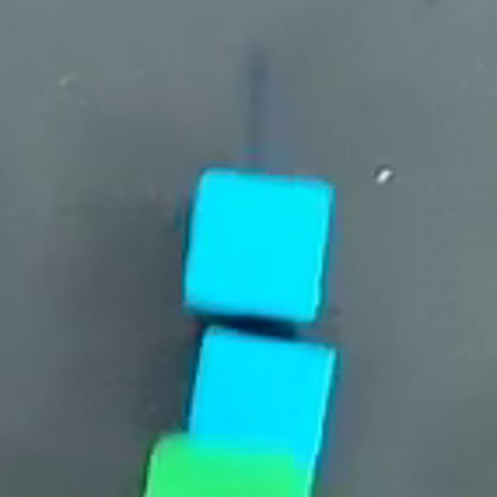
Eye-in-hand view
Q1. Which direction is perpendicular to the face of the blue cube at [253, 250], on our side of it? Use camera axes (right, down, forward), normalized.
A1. x=0.02, y=-0.17, z=-0.98

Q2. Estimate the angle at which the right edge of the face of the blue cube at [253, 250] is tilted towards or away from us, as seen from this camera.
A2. 1 degree away

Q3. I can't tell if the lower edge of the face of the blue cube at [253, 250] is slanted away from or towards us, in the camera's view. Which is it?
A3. towards

